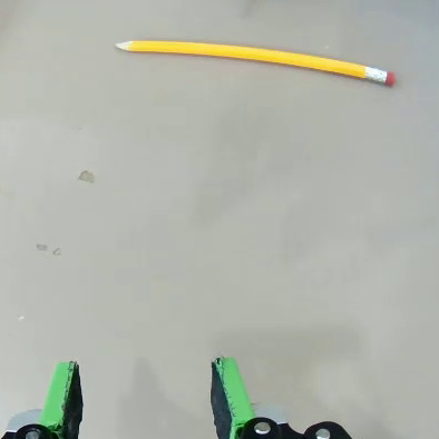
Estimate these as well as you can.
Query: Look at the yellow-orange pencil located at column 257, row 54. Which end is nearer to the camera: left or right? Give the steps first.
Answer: Ends: right column 395, row 80; left column 116, row 47
Axis, left to right (right, down, forward): x=0.93, y=0.23, z=-0.29
Result: right
